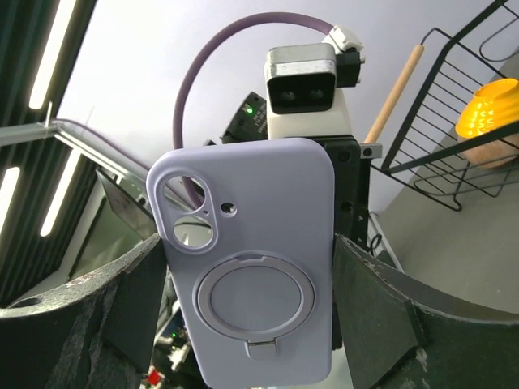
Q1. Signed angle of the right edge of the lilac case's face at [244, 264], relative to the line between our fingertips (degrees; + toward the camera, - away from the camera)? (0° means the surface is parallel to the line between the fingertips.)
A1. 0

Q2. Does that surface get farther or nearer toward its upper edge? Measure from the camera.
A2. Nearer.

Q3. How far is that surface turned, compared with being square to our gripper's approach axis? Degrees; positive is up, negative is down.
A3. 24

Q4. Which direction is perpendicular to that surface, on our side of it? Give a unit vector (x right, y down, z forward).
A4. (0.01, 0.43, -0.91)

